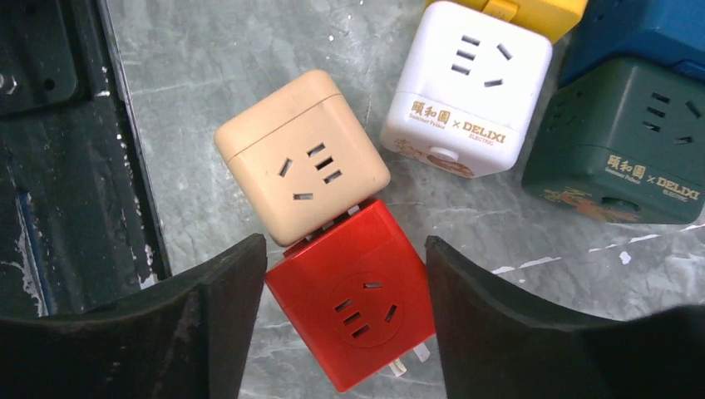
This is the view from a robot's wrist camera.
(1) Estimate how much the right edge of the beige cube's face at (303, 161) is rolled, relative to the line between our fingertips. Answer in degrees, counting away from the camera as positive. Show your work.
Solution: Normal (right, down, forward): [0.00, -0.01, -1.00]
Line between the fingertips: [1.00, 0.00, -0.02]
Result: 1
